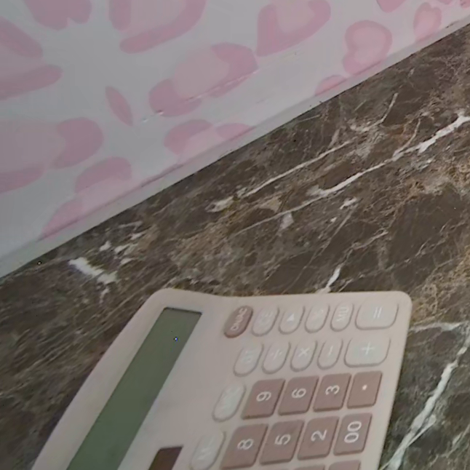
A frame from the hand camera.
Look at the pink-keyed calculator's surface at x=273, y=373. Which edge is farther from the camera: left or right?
left
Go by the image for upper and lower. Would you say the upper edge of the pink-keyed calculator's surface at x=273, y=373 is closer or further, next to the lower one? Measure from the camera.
further
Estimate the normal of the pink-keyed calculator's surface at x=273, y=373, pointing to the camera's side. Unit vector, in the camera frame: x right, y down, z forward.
[-0.21, -0.61, -0.76]
